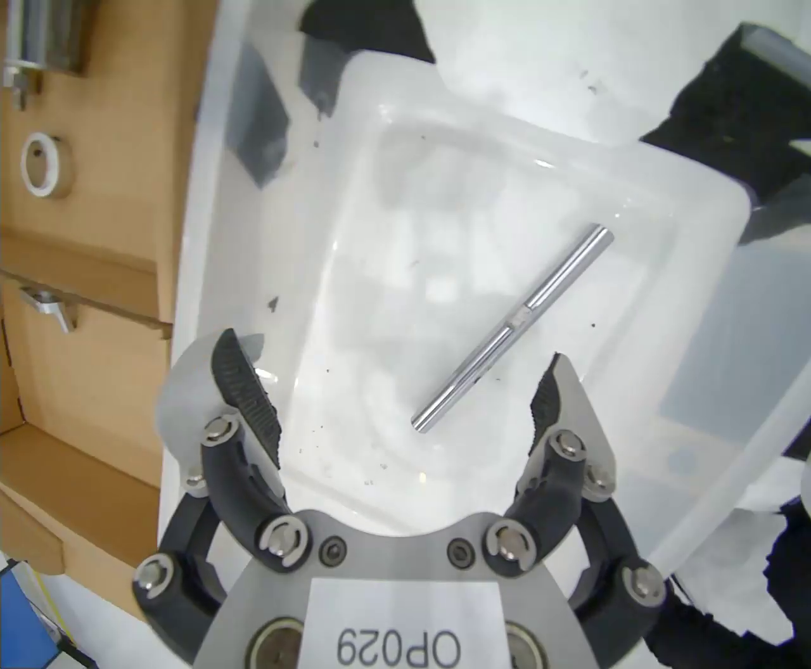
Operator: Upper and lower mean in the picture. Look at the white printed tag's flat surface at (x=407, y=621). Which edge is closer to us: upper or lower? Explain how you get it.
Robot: Normal (right, down, forward): [0.02, -0.87, -0.49]
Result: The lower edge
